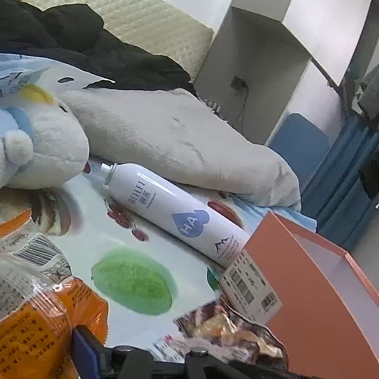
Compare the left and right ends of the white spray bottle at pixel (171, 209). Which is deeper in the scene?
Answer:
right
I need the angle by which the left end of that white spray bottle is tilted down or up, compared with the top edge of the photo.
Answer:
31 degrees up
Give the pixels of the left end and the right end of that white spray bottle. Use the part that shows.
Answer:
(99, 168) and (240, 254)
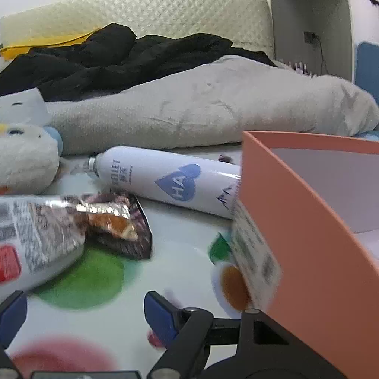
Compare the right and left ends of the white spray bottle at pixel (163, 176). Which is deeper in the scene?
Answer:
left
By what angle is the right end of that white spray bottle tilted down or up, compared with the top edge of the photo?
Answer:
14 degrees down
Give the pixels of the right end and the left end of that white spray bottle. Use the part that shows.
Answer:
(236, 196) and (89, 160)
